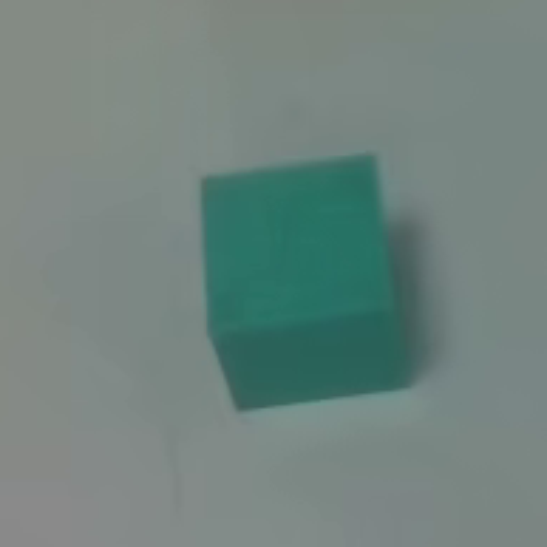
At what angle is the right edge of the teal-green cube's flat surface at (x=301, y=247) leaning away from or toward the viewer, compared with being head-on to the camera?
7° toward
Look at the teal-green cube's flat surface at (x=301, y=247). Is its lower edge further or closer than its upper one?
closer
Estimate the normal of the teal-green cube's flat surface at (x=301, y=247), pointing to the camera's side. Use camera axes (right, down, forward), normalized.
x=-0.12, y=-0.43, z=-0.89
